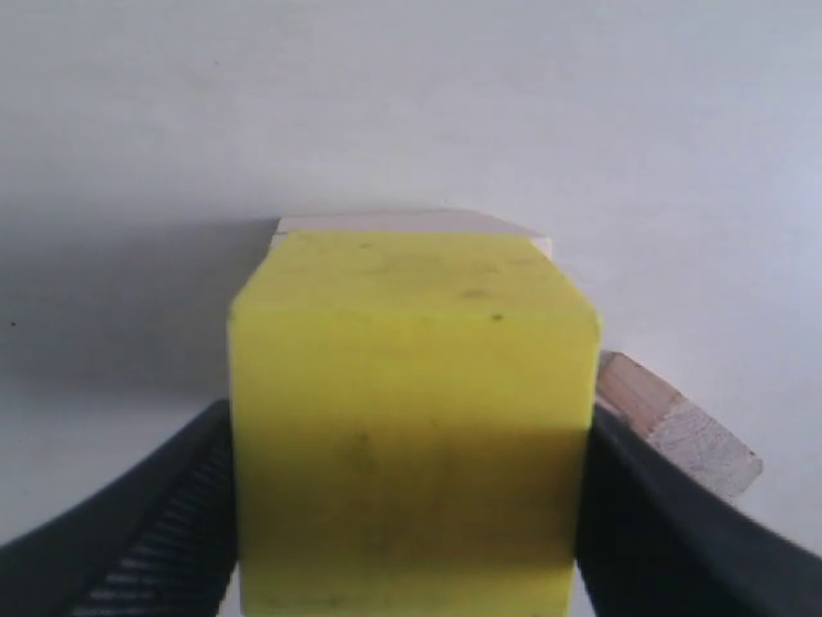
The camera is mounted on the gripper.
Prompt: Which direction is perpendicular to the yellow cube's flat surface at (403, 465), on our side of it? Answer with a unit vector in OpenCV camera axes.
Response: [0.06, 0.28, -0.96]

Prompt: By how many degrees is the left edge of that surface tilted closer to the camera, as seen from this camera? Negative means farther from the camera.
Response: 3

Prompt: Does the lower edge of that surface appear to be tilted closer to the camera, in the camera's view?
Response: nope

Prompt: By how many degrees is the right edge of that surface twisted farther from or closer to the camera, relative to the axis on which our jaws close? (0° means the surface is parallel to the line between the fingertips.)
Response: farther by 3 deg

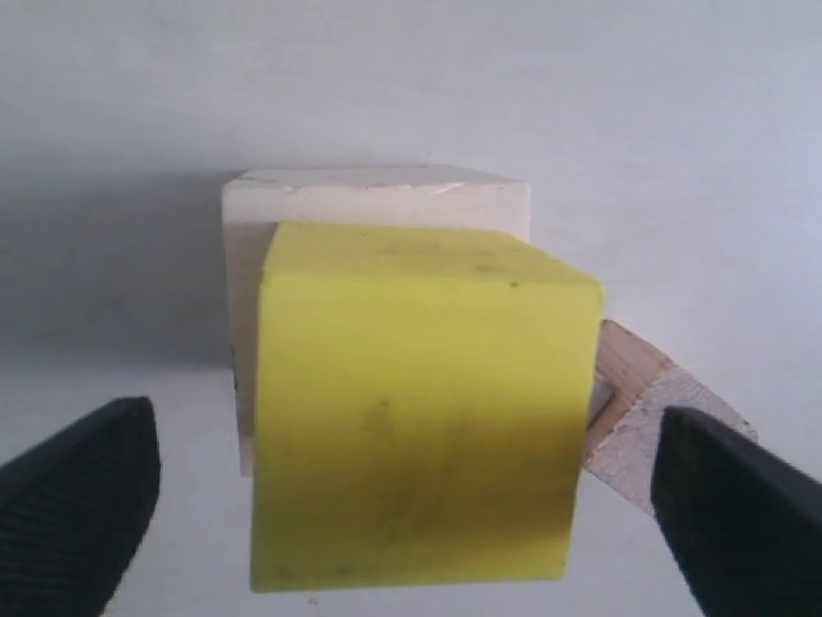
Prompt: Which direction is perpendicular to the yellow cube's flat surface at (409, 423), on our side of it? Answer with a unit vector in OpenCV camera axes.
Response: [0.14, 0.21, -0.97]

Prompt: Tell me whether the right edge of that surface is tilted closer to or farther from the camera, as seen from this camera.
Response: farther

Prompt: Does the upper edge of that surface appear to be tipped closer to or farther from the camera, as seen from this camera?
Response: closer

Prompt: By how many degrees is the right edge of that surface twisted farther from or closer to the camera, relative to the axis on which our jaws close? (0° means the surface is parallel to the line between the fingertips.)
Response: farther by 8 deg

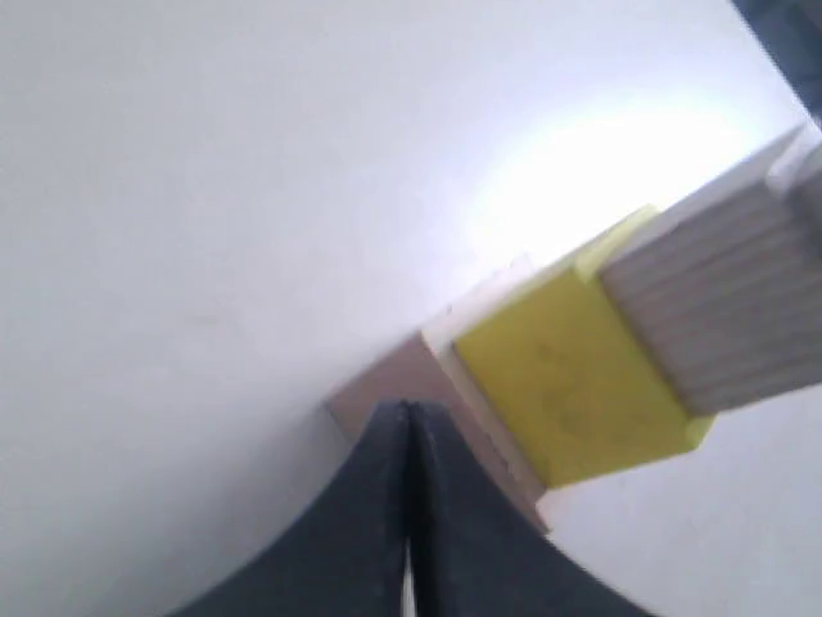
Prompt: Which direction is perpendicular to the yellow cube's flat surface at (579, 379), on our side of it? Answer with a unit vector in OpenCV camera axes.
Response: [-0.62, 0.41, -0.67]

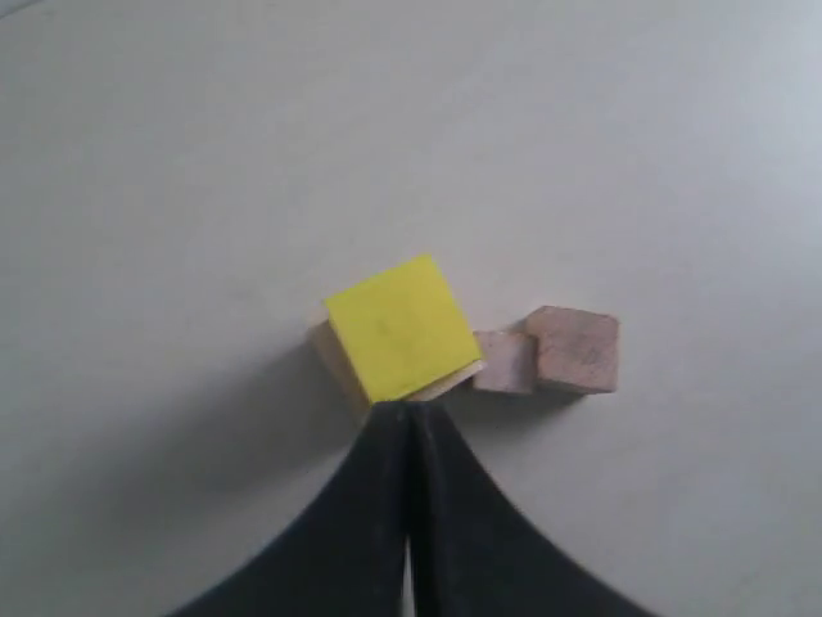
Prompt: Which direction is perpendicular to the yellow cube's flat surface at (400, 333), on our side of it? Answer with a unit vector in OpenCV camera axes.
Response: [0.10, -0.22, -0.97]

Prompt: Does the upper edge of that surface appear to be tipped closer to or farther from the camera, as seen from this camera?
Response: farther

